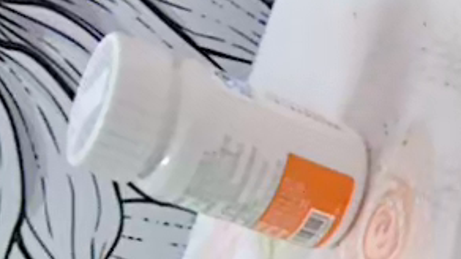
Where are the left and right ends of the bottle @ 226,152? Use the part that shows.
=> 75,93 and 360,205
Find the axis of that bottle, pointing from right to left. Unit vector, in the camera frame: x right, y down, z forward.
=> (-0.91, -0.35, -0.22)
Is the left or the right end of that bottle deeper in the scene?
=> right
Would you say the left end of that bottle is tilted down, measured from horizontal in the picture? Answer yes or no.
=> no
